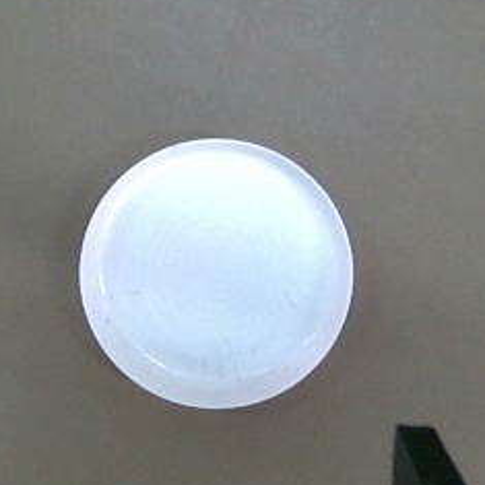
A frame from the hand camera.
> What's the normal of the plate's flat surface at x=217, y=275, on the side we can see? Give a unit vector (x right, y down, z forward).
(0.03, 0.15, -0.99)
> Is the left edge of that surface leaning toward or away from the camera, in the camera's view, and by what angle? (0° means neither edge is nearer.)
0°
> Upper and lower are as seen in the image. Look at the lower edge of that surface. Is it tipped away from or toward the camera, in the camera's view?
away
